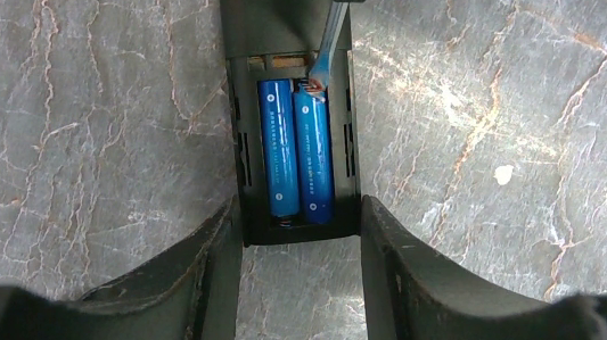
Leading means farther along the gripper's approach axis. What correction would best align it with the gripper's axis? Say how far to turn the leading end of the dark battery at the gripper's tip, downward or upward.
Turn it 48 degrees down

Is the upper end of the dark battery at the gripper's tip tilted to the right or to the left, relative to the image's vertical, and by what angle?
4 degrees left

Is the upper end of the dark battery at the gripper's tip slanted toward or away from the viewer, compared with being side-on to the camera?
Toward

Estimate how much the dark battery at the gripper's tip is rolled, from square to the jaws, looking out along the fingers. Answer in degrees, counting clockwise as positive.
-5

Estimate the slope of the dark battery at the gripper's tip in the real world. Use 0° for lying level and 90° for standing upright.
1 degree

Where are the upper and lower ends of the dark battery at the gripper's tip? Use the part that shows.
x=310, y=87 and x=319, y=223

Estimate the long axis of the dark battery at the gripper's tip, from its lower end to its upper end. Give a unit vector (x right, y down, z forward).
(-0.07, -0.98, -0.17)

